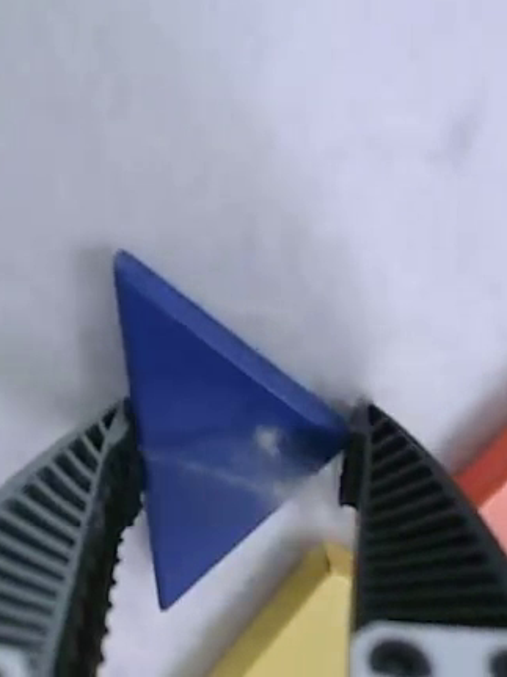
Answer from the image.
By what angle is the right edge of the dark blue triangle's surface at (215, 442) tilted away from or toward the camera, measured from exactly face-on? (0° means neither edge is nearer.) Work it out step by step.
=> Normal (right, down, forward): (0.05, 0.45, -0.89)
Result: 0 deg
